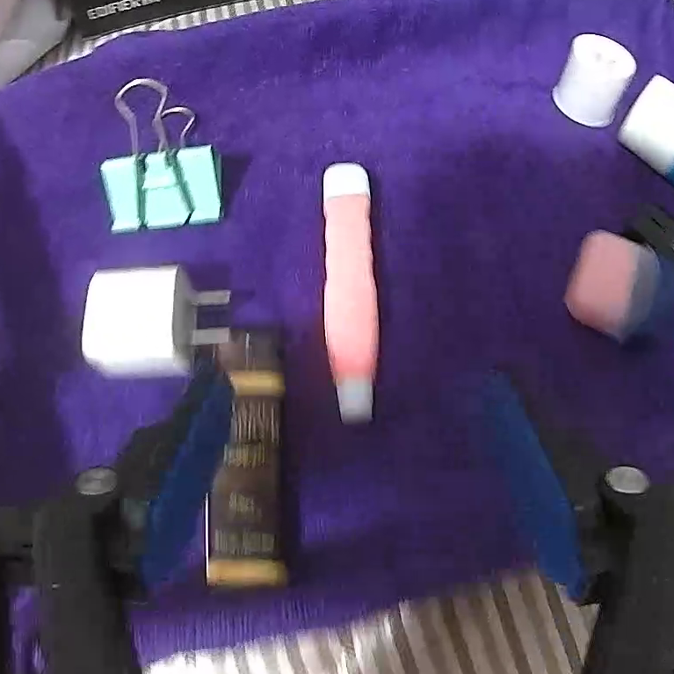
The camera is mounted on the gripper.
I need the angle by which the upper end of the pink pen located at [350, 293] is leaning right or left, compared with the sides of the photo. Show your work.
Ends: upper [345, 162]; lower [356, 423]
Result: 3 degrees left

